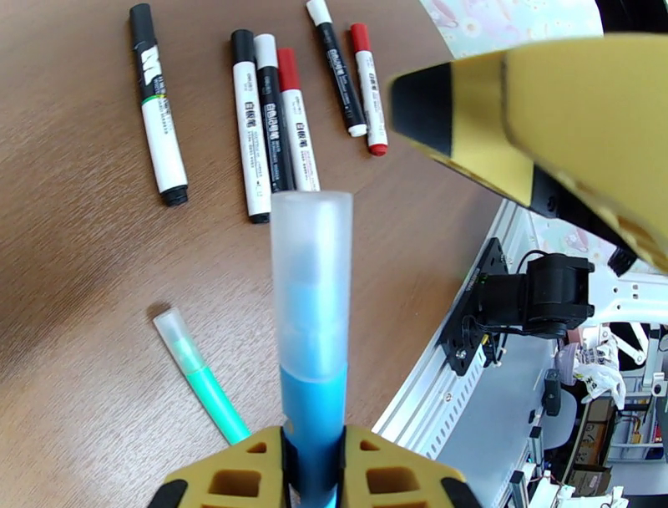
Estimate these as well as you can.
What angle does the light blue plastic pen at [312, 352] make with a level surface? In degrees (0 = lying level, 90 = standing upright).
16°.
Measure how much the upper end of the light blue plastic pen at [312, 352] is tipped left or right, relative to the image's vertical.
Left by 1°.
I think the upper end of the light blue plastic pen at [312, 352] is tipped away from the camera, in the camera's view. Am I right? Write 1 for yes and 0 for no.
0
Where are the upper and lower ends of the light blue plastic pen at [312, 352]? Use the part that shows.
[309, 191] and [317, 507]
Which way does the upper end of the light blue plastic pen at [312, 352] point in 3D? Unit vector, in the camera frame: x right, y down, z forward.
x=0.00, y=-0.97, z=-0.26
